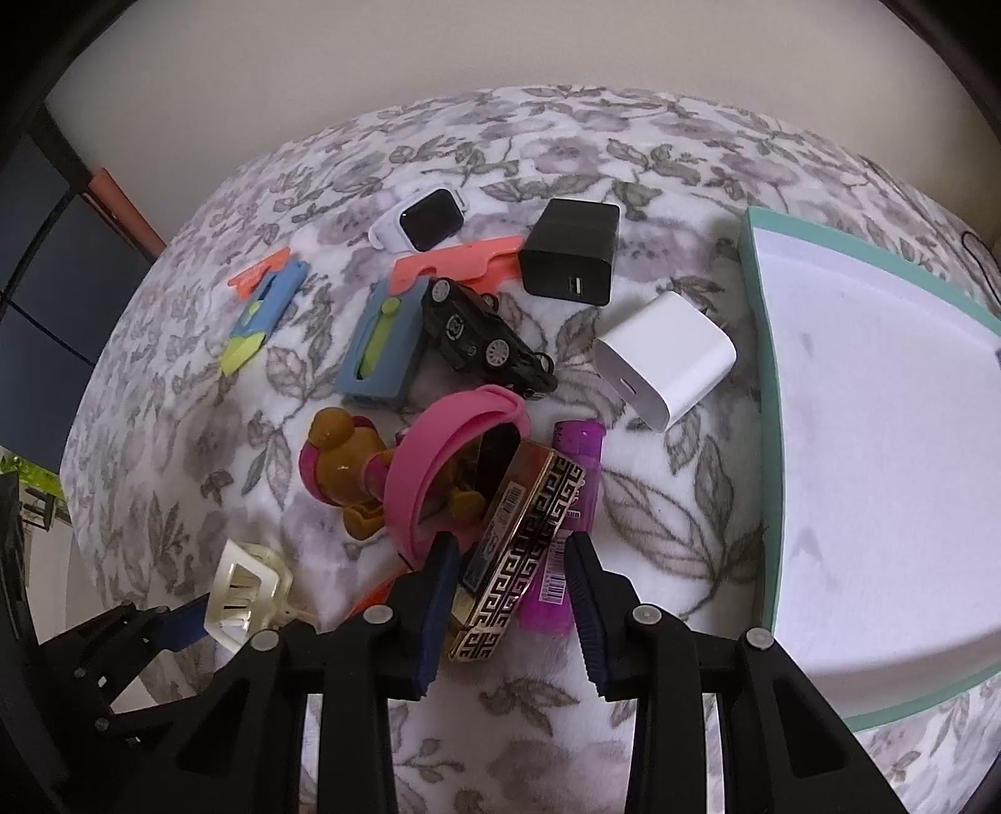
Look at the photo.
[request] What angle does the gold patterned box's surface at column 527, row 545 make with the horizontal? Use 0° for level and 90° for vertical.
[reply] 53°.
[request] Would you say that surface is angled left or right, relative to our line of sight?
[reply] Right.
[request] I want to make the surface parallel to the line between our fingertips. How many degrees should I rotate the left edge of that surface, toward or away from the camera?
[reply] Turn it away from the camera by 31°.
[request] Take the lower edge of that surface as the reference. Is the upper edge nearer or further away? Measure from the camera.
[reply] Nearer.
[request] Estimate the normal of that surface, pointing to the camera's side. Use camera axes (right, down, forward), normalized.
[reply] x=0.50, y=0.11, z=-0.86
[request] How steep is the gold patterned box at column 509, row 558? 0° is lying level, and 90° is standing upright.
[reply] 10°.
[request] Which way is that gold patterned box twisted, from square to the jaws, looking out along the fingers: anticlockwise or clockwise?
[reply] Clockwise.
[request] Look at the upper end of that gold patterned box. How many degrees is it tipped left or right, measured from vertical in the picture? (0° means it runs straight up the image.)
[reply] Right by 25°.
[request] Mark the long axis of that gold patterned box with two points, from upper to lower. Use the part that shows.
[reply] column 557, row 450 and column 457, row 664
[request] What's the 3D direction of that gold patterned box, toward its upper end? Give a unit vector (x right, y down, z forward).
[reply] x=0.41, y=-0.90, z=0.14
